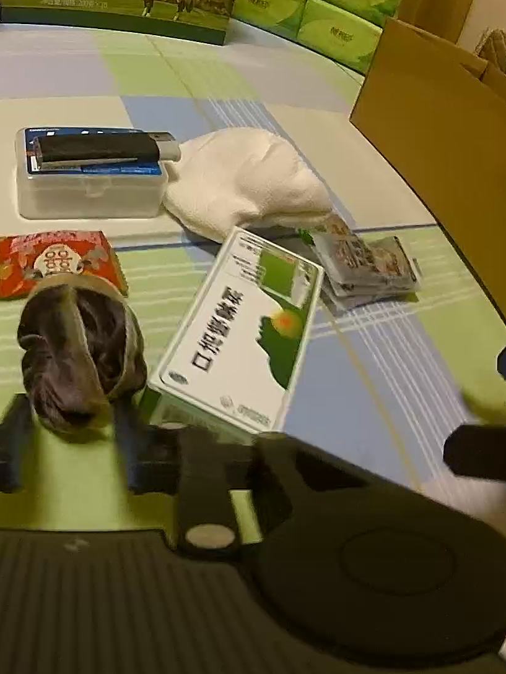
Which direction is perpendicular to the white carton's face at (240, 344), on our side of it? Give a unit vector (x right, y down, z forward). x=0.38, y=-0.58, z=-0.72
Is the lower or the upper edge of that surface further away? upper
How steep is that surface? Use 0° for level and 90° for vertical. 3 deg
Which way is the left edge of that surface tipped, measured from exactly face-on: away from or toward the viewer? toward
